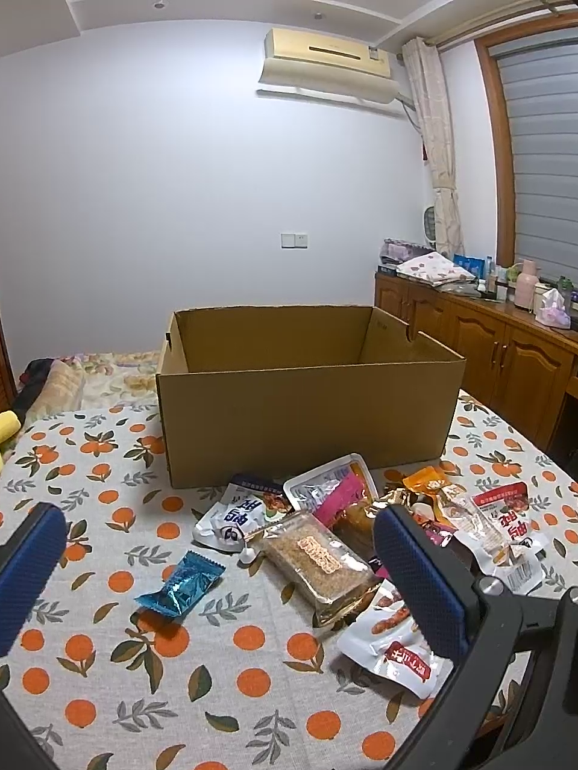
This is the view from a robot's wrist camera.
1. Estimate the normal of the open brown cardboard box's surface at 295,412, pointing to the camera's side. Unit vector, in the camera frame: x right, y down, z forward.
x=0.23, y=0.45, z=-0.86
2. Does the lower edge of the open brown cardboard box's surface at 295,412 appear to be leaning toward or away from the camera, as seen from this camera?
away
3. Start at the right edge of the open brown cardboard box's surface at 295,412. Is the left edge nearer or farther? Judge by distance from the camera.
nearer
